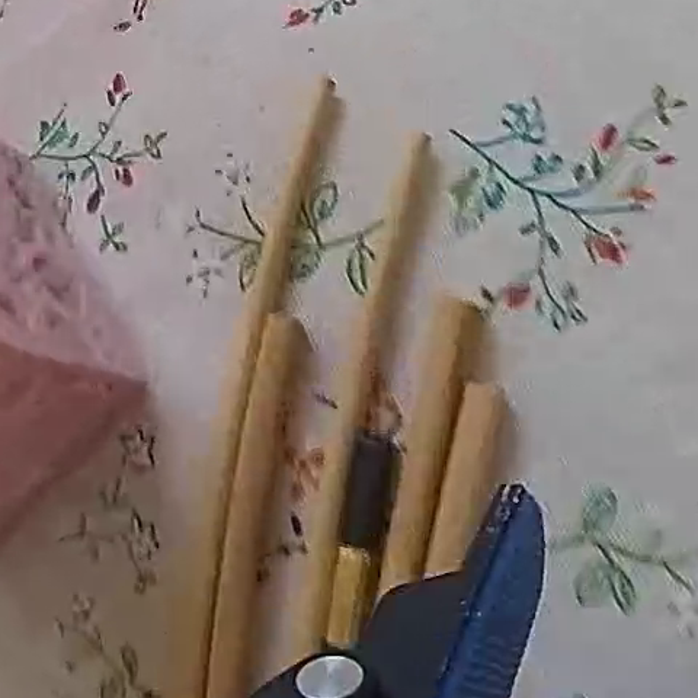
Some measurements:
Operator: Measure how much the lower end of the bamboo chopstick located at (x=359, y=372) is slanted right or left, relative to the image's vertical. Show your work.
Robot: Ends: lower (x=307, y=612); upper (x=428, y=135)
Result: 14 degrees left
